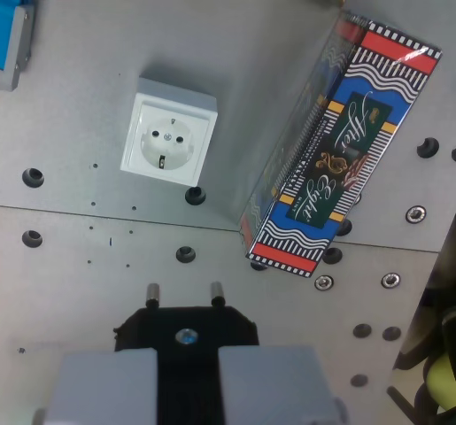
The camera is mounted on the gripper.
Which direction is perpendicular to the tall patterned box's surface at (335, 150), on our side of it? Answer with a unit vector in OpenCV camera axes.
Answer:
[0.11, 0.43, -0.90]
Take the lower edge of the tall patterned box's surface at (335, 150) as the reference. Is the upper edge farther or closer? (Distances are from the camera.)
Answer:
closer
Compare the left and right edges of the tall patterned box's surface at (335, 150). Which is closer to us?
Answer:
left
